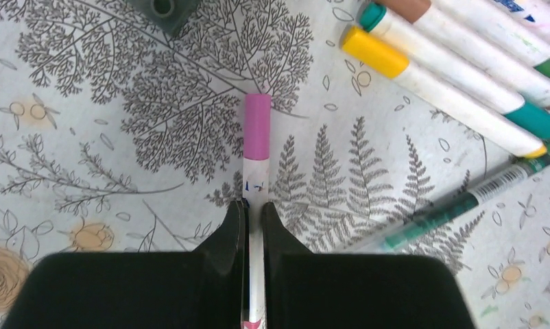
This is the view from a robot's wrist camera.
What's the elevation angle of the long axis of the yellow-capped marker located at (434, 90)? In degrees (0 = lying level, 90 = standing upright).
0 degrees.
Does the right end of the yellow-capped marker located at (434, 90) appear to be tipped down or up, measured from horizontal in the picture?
Down.
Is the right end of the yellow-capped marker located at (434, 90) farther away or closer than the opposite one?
Farther away.
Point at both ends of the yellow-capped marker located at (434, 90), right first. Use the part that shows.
(541, 156) and (345, 35)
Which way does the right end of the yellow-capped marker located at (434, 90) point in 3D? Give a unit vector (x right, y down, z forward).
x=0.87, y=0.44, z=0.21
